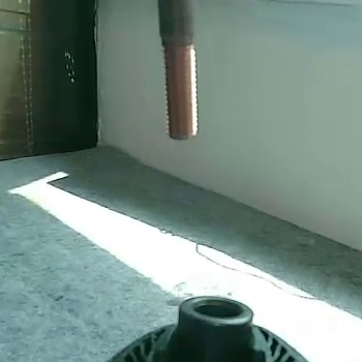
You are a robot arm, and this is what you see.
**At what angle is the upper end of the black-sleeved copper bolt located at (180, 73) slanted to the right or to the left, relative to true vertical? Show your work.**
Ends: upper (176, 0); lower (183, 139)
Axis, lower to upper (right, down, forward): [-0.04, -0.93, -0.38]
Up: [0.06, -0.94, -0.33]
Result: To the left by 6°.

